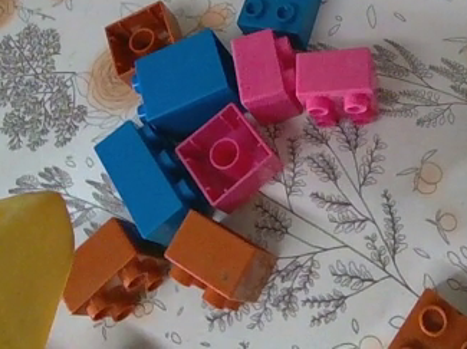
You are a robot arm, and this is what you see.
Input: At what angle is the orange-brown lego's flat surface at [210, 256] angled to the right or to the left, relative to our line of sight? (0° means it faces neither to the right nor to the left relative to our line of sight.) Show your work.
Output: Normal (right, down, forward): x=-0.32, y=-0.26, z=-0.91
Result: 21 deg to the left
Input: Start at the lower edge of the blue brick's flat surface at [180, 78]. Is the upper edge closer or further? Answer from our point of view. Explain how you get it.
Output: Normal (right, down, forward): x=-0.32, y=-0.23, z=-0.92
Result: further
